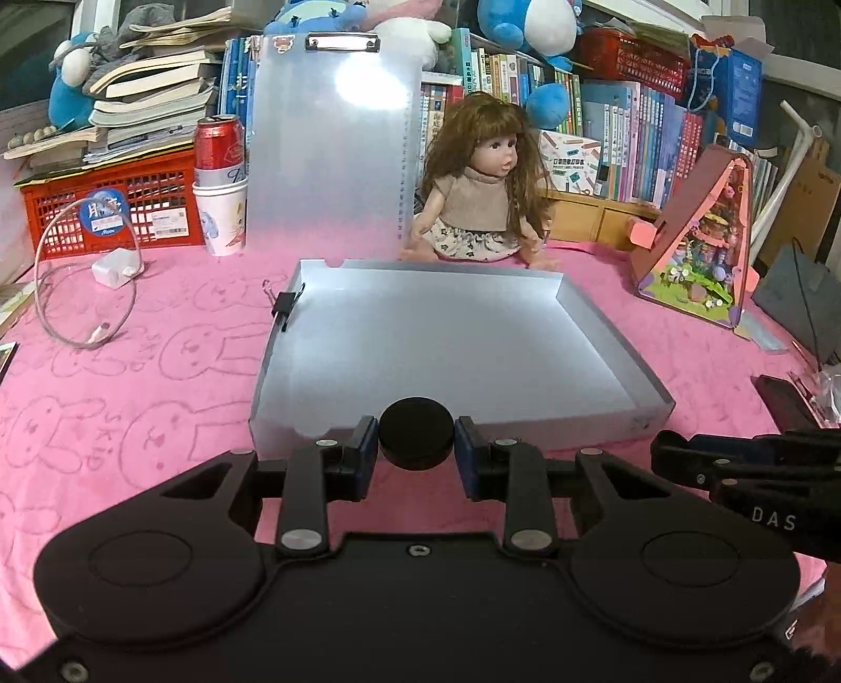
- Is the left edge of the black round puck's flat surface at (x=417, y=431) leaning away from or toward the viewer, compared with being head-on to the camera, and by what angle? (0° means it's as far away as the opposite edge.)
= 1° away
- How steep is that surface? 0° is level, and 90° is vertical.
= 10°
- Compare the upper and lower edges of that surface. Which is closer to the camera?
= Lower
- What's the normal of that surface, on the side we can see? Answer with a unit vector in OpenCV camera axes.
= [-0.01, -0.73, -0.68]
